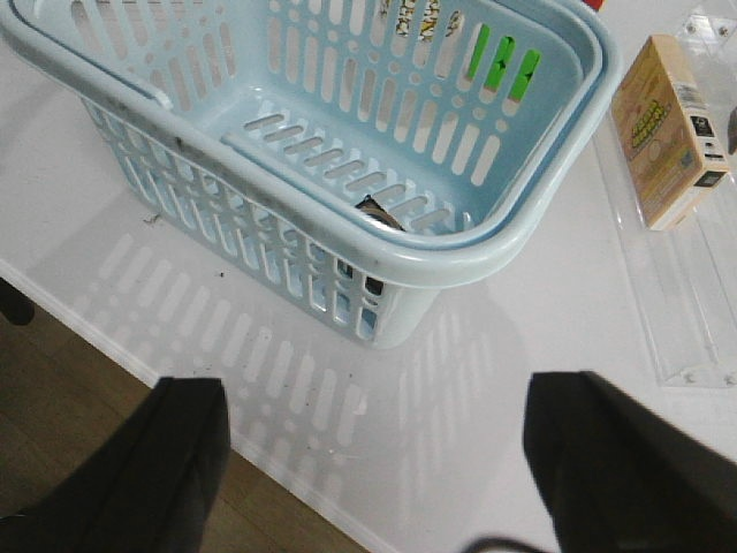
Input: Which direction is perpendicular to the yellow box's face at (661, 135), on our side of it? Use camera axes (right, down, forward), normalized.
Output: x=-0.99, y=-0.05, z=-0.11
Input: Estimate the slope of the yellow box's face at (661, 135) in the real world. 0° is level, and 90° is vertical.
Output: 90°
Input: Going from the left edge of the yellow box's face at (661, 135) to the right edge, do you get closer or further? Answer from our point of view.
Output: closer
